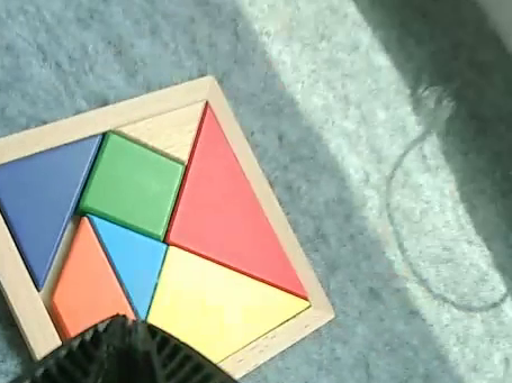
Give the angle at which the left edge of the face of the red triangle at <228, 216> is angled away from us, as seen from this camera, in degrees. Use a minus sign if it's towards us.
-30
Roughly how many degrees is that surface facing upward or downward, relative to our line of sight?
up by 20°
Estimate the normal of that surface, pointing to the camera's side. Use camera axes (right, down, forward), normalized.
[0.52, -0.34, -0.78]
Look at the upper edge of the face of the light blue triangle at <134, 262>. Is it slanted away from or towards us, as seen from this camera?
away
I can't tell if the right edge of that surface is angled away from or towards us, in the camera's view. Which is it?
away
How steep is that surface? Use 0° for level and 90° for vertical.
0°
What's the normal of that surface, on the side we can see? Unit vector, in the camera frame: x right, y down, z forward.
[0.52, -0.33, -0.79]
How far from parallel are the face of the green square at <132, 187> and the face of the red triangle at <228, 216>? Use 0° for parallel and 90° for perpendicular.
0°
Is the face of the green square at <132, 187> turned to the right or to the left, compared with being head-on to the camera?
right
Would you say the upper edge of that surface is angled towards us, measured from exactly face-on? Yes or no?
no
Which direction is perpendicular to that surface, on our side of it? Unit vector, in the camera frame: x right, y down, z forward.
[0.52, -0.34, -0.79]
